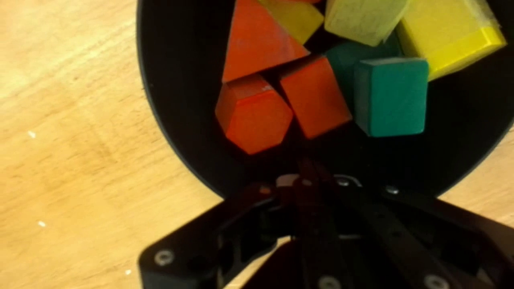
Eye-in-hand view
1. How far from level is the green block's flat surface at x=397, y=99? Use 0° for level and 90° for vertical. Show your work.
Normal (right, down, forward): [-0.12, 0.34, -0.93]
Up: [-0.03, 0.31, -0.95]
Result: 6°
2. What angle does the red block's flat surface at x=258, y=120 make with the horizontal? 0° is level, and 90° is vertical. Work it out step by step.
Normal (right, down, forward): [0.32, 0.42, -0.85]
Up: [-0.03, 0.31, -0.95]
Result: 22°
